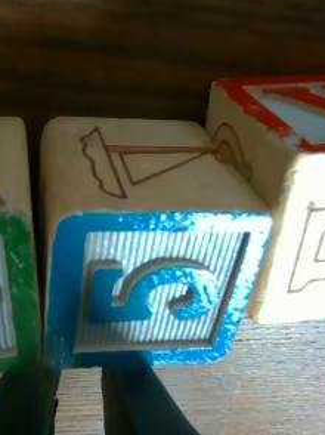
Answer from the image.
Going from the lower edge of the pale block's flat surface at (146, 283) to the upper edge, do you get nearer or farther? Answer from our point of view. Nearer
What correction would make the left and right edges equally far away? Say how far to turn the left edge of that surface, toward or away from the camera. Turn it away from the camera by 13°
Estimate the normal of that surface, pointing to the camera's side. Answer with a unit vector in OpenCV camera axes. x=0.20, y=0.55, z=-0.81
